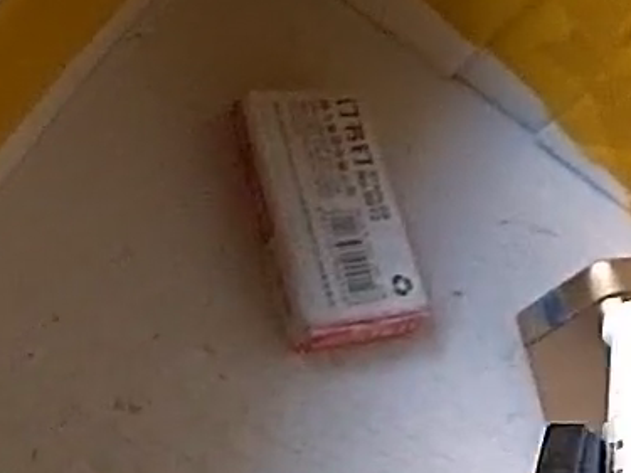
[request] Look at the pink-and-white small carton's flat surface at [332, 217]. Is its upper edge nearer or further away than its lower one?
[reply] Further away.
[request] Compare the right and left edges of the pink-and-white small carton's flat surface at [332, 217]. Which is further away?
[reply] Right.
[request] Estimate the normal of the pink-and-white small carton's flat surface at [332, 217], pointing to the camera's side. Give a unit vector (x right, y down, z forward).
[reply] [0.36, -0.39, -0.84]
